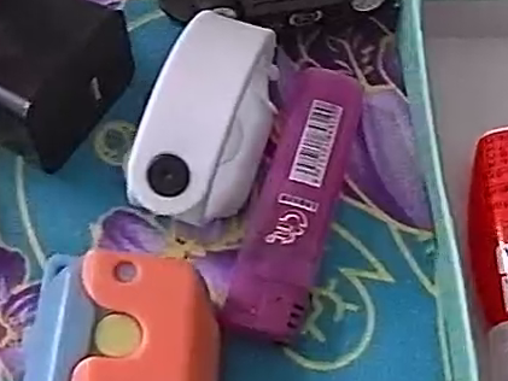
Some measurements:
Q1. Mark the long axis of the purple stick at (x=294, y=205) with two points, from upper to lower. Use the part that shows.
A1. (x=331, y=69) and (x=253, y=340)

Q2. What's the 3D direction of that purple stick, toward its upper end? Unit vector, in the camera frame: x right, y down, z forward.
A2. (0.27, -0.86, 0.43)

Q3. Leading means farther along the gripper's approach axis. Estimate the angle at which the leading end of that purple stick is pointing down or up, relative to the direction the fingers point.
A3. Up by 35 degrees

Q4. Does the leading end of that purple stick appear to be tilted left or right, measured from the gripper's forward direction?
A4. Right

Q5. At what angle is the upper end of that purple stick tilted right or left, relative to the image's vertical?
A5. Right by 16 degrees

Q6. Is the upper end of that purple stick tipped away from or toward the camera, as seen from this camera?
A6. Away from the camera

